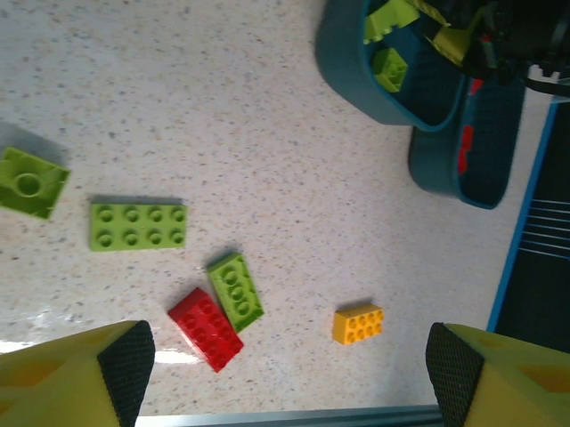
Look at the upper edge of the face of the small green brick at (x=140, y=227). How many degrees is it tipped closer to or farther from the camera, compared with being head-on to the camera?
7 degrees closer
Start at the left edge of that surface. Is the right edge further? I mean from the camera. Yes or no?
yes
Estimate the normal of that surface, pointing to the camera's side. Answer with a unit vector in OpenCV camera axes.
[0.60, 0.08, -0.79]
